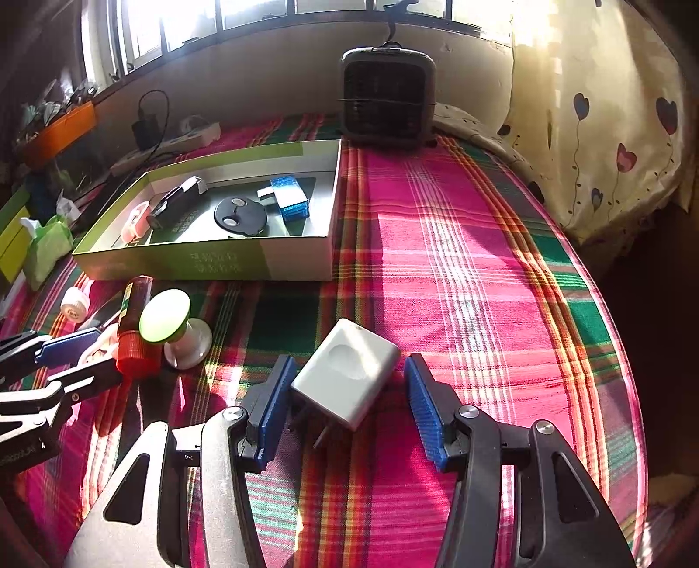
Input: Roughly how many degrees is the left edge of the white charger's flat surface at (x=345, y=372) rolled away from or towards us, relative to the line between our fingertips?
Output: away by 3°
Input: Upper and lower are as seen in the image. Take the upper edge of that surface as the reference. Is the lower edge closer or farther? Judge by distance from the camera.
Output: closer
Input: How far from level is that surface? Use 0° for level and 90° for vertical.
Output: 2°
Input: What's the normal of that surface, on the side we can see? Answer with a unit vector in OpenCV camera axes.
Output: x=-0.04, y=-0.62, z=-0.78
